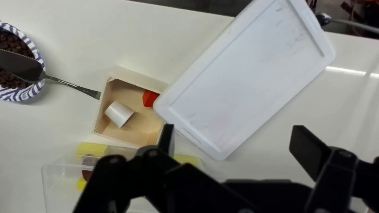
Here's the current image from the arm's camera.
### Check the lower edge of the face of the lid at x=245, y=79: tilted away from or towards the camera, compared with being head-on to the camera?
Away

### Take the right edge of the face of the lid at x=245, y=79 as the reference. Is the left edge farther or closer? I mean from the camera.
Closer

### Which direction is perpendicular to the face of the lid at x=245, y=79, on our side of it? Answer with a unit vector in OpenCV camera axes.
(0.19, 0.33, -0.92)

